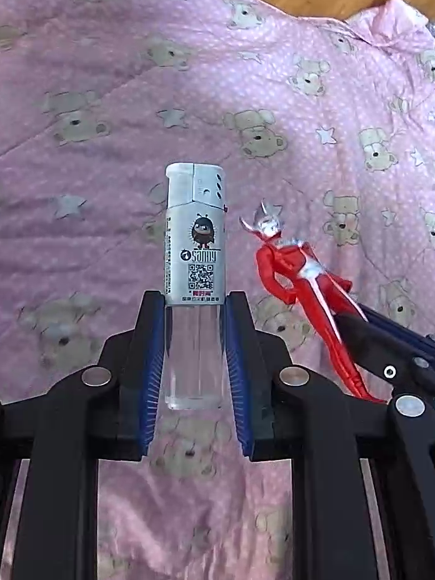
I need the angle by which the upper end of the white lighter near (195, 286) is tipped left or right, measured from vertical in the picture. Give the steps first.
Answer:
Ends: upper (199, 162); lower (190, 409)
Result: Right by 2 degrees.
